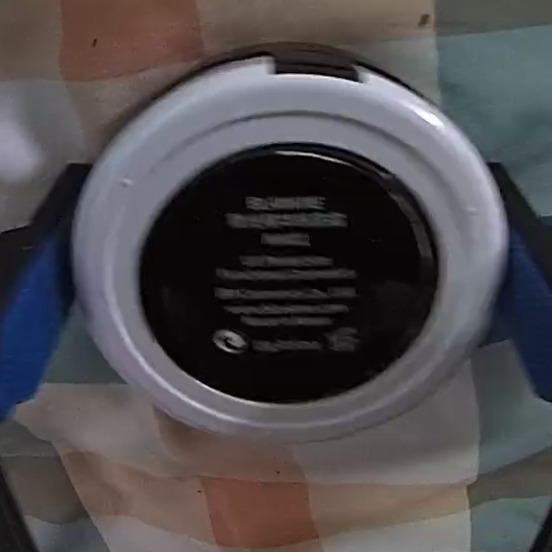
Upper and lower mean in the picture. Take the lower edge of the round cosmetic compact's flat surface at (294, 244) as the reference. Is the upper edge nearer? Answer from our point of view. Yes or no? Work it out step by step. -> Normal (right, down, forward): (-0.01, 0.45, -0.89)
Result: Yes.
